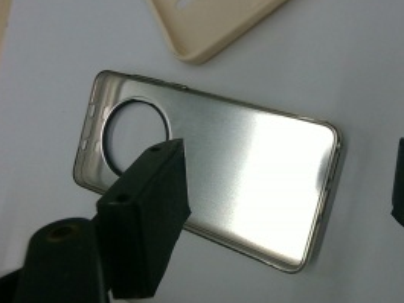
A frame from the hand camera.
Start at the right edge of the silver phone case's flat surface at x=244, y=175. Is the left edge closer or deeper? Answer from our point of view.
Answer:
deeper
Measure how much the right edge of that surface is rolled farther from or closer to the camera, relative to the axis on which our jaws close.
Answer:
22° closer
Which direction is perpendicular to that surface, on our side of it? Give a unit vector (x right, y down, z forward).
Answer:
x=-0.54, y=-0.05, z=-0.84
